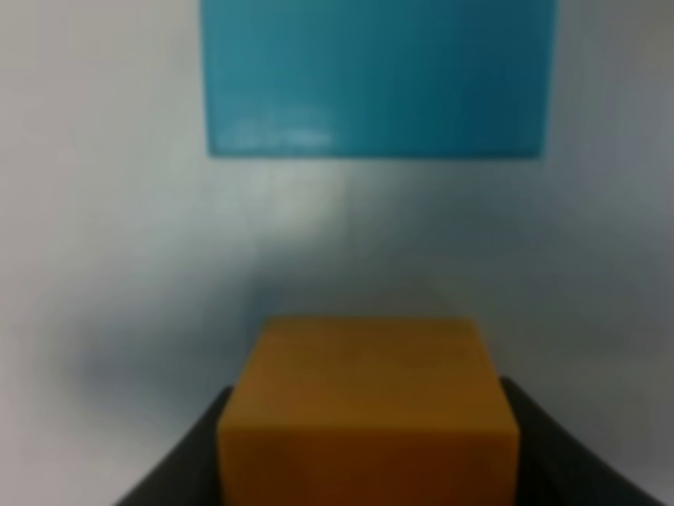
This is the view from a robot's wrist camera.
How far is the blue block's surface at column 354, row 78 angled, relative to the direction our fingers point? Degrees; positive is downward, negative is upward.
-8
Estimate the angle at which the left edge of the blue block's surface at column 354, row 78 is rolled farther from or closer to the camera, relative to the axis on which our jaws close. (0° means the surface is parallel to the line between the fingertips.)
6 degrees farther
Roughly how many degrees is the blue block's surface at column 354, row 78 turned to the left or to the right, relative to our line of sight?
2 degrees left
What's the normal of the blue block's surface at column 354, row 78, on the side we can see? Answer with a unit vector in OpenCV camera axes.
[-0.07, 0.25, -0.97]
